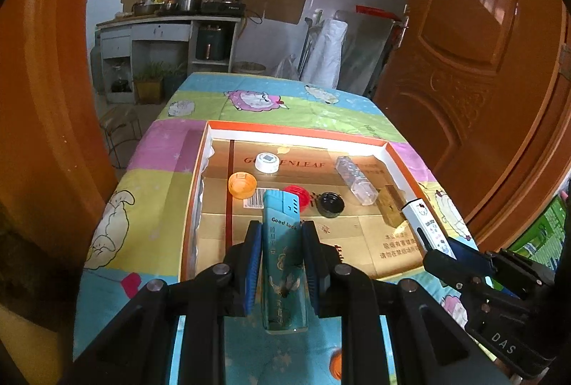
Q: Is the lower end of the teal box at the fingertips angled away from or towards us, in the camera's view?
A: Towards us.
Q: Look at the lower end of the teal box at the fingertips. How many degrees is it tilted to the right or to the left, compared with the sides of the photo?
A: 1° to the right.
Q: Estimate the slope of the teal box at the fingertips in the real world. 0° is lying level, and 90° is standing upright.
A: 13°.
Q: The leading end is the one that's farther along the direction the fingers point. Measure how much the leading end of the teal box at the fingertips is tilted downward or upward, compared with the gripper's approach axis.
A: 40° upward.
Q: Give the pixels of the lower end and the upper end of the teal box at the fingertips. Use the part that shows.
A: (284, 333) and (281, 189)
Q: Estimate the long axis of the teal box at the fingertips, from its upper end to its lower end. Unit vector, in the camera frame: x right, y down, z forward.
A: [0.03, 0.87, -0.49]
